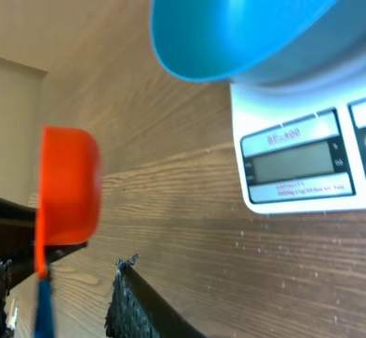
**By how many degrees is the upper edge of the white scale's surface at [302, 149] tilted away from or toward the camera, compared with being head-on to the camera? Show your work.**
Normal (right, down, forward): [-0.72, -0.03, -0.70]
Result: away by 4°

